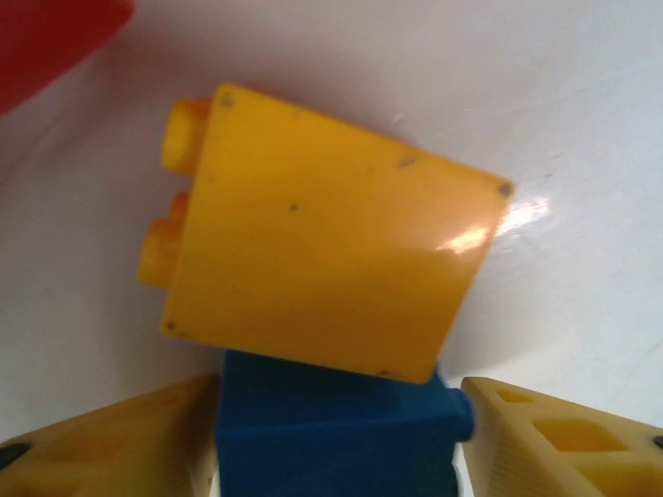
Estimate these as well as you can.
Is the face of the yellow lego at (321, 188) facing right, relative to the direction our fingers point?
Yes.
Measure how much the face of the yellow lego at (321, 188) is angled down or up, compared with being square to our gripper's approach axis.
9 deg up.
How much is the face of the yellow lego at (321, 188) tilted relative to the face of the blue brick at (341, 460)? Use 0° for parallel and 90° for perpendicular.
1 deg.
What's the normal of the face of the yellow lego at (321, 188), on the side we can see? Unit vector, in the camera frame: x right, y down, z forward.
(0.15, 0.28, -0.95)
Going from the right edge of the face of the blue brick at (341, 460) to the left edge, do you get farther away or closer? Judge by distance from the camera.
Closer.
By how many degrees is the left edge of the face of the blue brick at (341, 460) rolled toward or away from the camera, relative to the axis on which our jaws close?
9 deg toward.
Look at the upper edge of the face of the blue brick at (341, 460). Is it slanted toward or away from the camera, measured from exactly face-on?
Toward.
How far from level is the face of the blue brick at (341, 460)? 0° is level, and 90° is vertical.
5 deg.
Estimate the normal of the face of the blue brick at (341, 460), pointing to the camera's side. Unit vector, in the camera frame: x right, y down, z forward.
(0.15, 0.26, -0.95)
